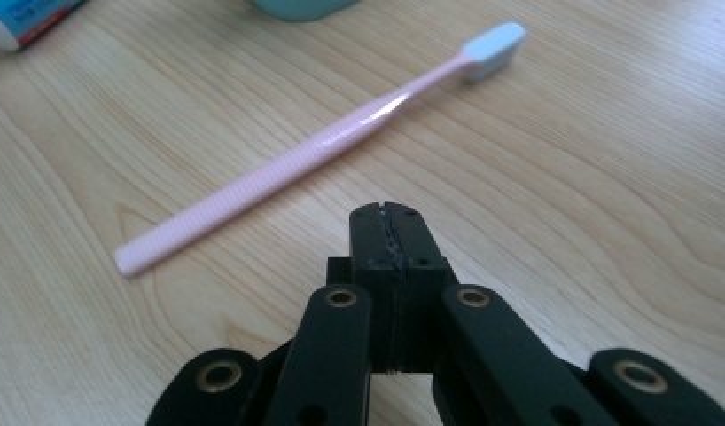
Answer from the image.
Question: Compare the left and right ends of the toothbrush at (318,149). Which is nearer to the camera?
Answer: the left end

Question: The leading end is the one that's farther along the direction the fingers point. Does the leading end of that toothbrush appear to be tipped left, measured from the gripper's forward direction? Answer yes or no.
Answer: no

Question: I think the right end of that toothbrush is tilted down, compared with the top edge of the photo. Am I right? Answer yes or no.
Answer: no

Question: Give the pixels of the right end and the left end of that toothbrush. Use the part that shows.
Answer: (524,28) and (117,268)

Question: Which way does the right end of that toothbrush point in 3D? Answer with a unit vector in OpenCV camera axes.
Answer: x=0.84, y=-0.52, z=0.16

